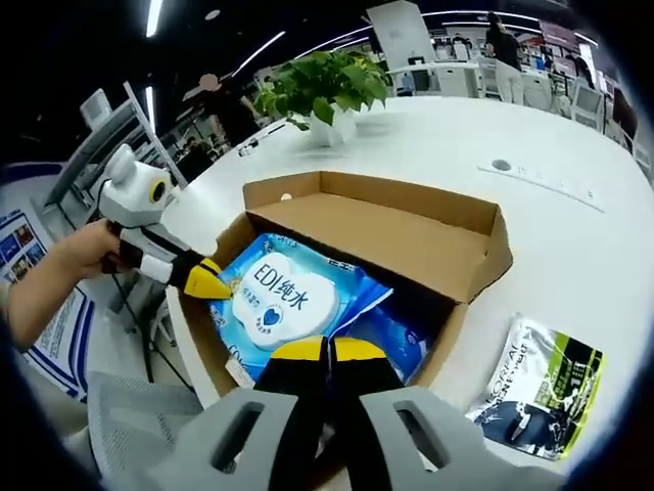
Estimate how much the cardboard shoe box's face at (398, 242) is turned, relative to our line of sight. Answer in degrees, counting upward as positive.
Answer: 66
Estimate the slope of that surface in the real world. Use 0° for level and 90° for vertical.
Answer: 29°
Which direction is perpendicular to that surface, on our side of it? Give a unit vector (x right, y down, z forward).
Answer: (-0.01, -0.90, -0.43)
